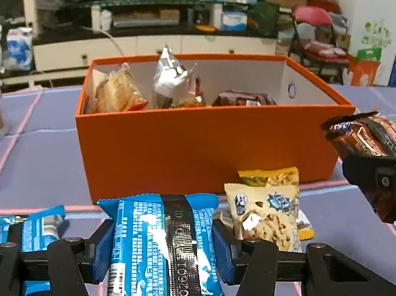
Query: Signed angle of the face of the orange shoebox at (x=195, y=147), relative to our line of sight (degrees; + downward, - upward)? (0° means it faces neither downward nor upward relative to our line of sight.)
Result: 35
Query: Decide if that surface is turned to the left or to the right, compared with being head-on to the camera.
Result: right
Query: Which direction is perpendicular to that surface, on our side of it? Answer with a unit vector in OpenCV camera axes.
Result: (0.22, 0.56, -0.80)
